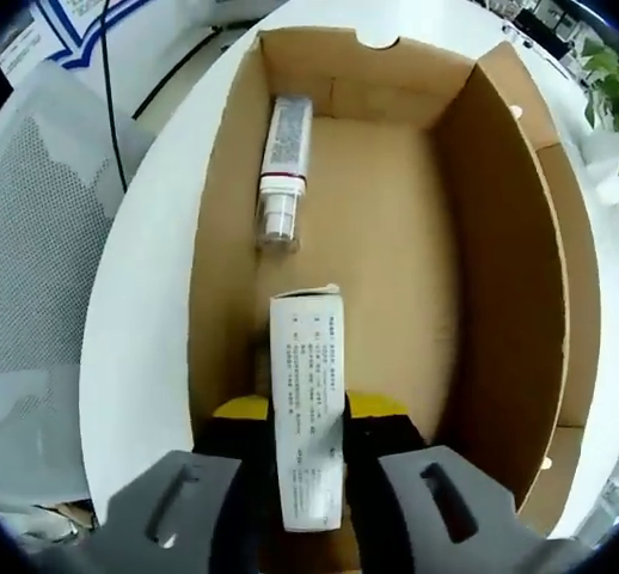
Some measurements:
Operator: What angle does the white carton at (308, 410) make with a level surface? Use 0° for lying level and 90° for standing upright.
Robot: 6 degrees
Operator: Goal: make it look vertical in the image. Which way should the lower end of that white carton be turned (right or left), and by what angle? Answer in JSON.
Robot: {"turn": "left", "degrees": 1}
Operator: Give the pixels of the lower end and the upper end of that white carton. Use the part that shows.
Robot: (311, 531) and (306, 285)
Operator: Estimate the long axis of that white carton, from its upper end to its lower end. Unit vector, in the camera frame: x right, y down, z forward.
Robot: (0.02, 0.97, -0.23)
